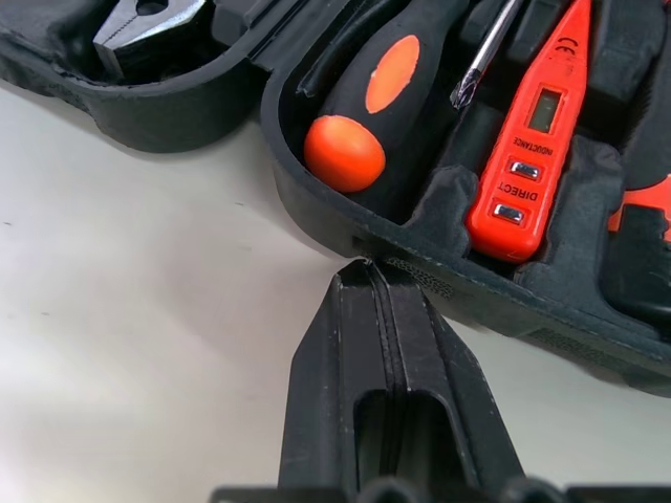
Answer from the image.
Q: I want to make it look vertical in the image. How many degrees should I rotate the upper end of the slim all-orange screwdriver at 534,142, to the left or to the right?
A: turn it left by 19°
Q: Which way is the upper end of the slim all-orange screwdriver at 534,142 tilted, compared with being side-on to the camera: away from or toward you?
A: away
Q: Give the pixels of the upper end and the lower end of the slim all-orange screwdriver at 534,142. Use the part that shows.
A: 582,0 and 495,258
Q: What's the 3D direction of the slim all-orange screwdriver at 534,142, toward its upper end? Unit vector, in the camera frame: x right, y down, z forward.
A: [0.42, -0.84, 0.34]
